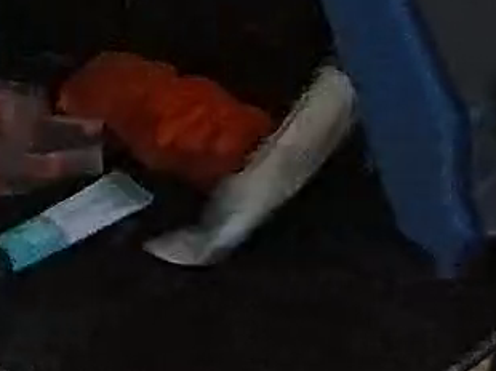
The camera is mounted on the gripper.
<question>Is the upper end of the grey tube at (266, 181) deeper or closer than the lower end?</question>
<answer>Deeper.</answer>
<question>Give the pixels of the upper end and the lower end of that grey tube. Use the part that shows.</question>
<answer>(353, 81) and (174, 277)</answer>
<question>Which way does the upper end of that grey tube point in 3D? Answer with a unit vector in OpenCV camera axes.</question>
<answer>x=0.63, y=-0.73, z=0.27</answer>
